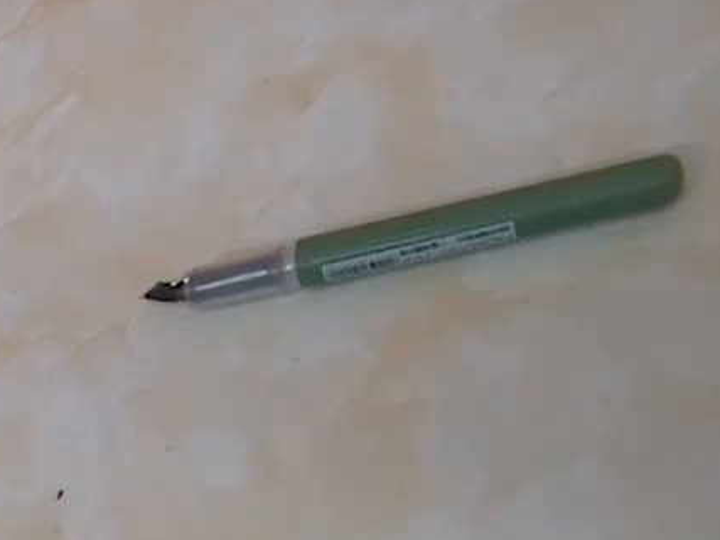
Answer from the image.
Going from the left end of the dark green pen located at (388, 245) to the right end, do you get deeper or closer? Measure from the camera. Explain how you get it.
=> Ends: right (682, 176); left (146, 301)
Axis, left to right (right, down, forward): [0.95, -0.15, -0.28]
Result: closer
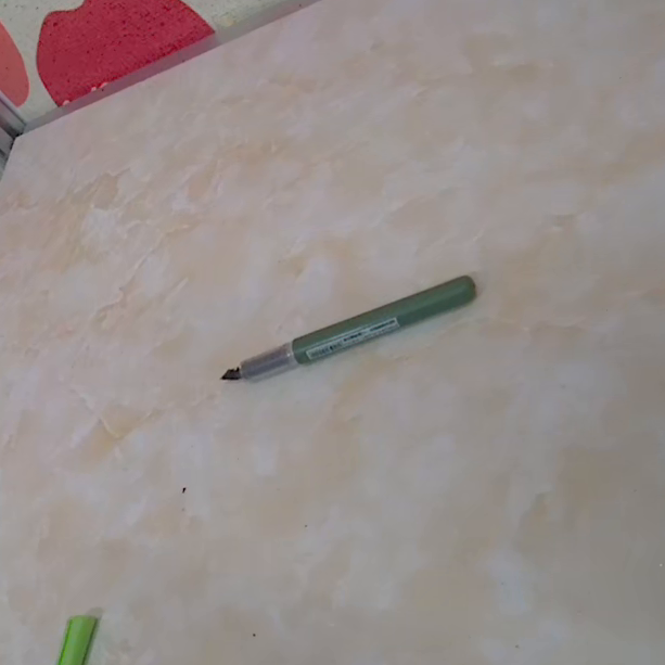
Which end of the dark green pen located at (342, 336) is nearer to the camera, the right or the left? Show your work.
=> Ends: left (223, 381); right (476, 285)
Axis, right to left (right, down, forward): [-0.88, 0.29, 0.39]
Result: right
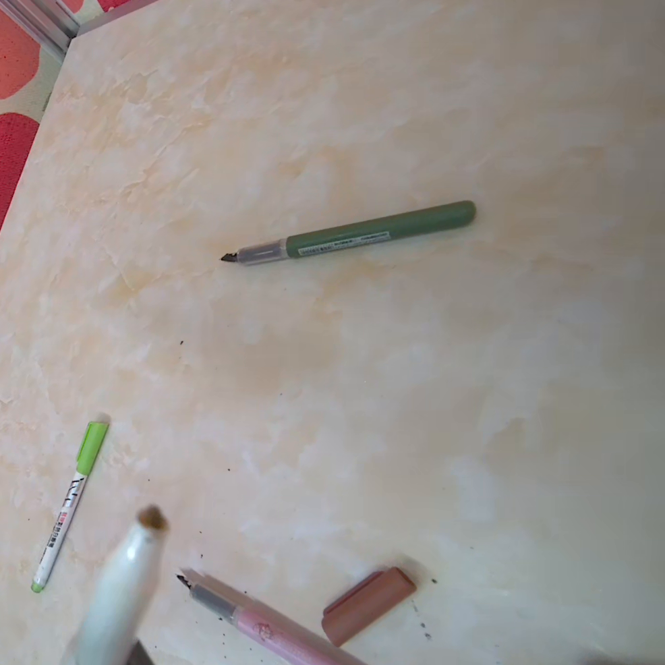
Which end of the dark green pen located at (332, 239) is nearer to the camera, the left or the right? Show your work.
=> Ends: left (222, 261); right (475, 211)
Axis, right to left (right, down, forward): [-0.94, 0.02, 0.34]
Result: right
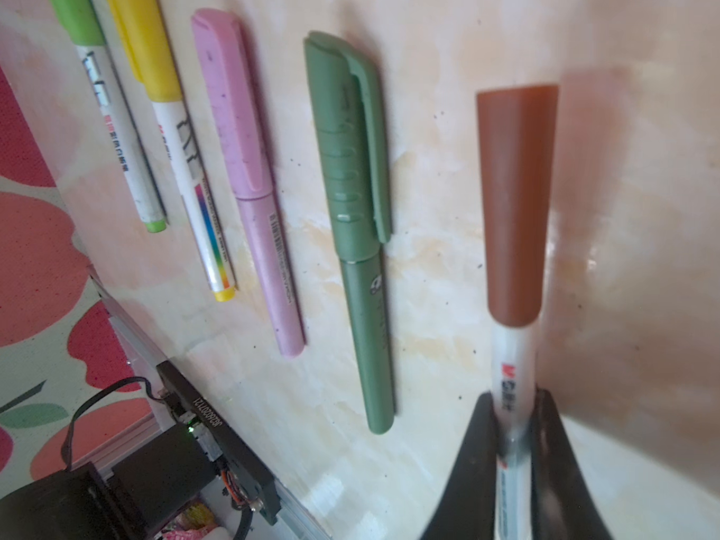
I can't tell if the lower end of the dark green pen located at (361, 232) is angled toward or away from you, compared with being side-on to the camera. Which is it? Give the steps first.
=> Ends: lower (380, 434); upper (342, 33)
Axis, upper to lower (right, down, forward): [0.11, 0.81, 0.58]
Result: away
